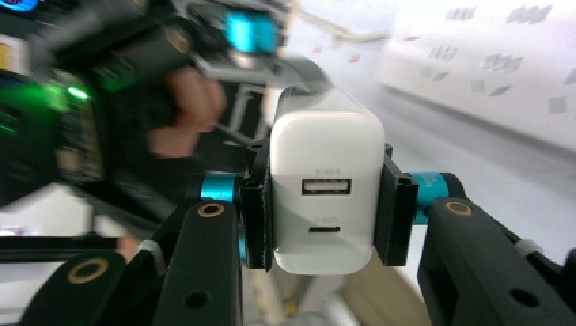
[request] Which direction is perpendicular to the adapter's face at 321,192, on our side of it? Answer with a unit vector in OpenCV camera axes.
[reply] [-0.02, 0.32, -0.95]
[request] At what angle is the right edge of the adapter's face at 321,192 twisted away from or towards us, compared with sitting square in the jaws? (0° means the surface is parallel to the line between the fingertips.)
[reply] 1° towards us
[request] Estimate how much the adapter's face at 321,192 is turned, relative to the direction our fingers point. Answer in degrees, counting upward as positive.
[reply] -2
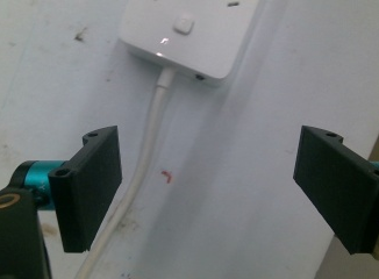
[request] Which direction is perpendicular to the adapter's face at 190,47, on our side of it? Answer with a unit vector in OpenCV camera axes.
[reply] [0.00, 0.00, -1.00]
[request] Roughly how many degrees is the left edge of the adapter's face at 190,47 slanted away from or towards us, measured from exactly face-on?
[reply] 0°
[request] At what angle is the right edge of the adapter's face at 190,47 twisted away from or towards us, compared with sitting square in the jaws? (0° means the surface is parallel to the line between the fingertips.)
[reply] 1° towards us
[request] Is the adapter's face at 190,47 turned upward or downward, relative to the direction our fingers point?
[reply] Upward
